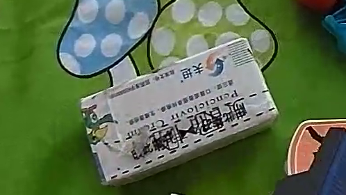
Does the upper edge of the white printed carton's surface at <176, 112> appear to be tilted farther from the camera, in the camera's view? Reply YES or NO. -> YES
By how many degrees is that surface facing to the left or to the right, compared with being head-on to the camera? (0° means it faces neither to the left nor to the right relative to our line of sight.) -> 9° to the left
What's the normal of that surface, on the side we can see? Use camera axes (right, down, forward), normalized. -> [-0.16, -0.24, -0.96]
